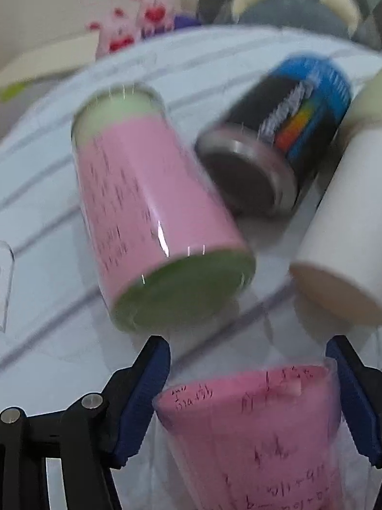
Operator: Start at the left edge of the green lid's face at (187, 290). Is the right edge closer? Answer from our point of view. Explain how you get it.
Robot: Normal (right, down, forward): x=0.41, y=0.75, z=-0.52
Result: No.
